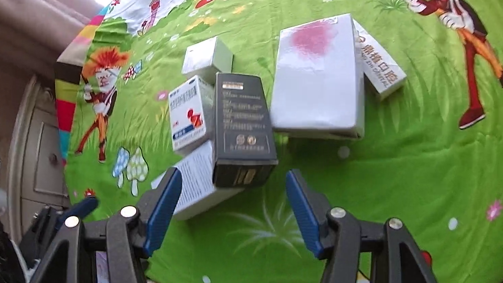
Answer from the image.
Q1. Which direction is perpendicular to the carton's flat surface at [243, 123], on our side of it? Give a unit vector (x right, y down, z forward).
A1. [0.22, -0.57, -0.79]

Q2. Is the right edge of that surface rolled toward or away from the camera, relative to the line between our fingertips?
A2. Away.

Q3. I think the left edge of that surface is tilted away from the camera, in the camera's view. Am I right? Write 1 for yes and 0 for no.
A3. 0

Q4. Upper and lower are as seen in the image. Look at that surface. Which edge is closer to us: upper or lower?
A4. Lower.

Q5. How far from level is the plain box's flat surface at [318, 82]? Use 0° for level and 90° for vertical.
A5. 13°.

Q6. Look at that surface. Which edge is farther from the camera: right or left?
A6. Left.

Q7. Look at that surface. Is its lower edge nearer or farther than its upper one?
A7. Nearer.

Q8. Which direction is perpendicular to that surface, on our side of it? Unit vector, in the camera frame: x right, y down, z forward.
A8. [-0.61, -0.18, -0.77]

